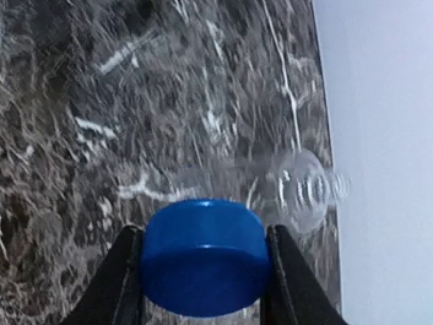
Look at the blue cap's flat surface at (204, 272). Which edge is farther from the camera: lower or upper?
the lower edge
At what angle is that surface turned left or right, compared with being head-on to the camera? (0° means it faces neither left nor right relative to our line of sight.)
2 degrees right
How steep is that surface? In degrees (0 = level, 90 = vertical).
55 degrees
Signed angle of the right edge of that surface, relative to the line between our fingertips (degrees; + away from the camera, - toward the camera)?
2
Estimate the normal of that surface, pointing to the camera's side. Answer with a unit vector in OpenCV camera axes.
[0.05, 0.54, -0.84]
